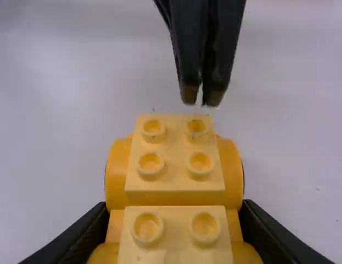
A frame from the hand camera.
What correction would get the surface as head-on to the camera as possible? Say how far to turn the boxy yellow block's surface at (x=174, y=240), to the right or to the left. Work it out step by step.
Normal (right, down, forward): (-0.02, -0.68, -0.73)
Result: Turn it to the right by 1 degree.
